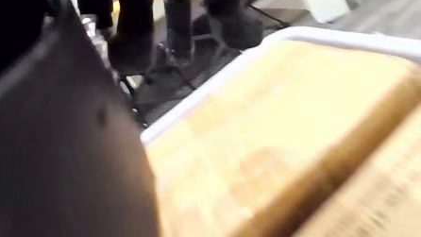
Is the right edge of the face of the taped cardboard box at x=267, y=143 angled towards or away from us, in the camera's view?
Towards us.
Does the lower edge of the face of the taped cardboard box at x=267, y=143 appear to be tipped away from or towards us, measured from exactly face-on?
Towards us.
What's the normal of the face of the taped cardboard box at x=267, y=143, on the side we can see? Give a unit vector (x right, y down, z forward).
(-0.46, -0.68, -0.57)
